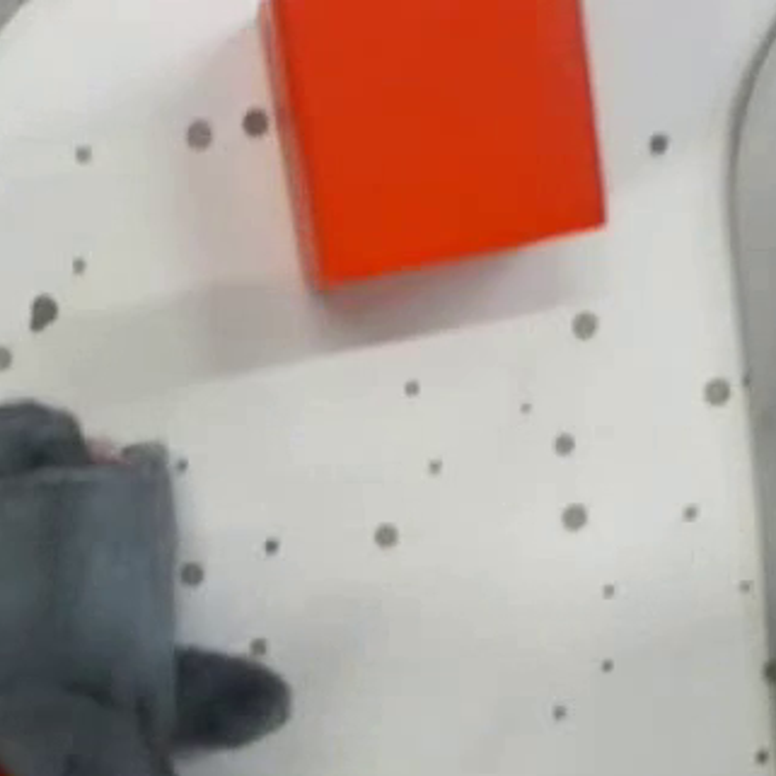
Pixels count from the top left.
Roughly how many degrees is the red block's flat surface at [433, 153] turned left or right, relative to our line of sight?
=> right by 7 deg
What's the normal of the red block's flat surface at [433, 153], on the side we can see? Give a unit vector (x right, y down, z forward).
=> x=0.10, y=0.09, z=-0.99
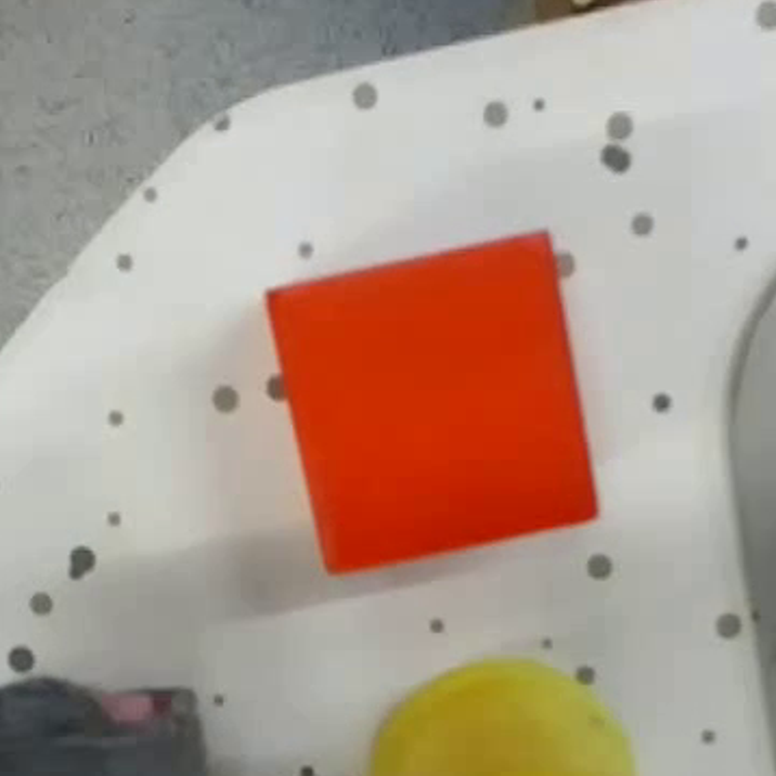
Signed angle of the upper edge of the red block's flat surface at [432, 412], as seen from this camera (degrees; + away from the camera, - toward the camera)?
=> -4
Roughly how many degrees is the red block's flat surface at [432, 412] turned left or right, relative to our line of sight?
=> right by 3 deg
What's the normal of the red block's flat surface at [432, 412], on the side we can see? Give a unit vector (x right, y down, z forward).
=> x=0.02, y=0.06, z=-1.00
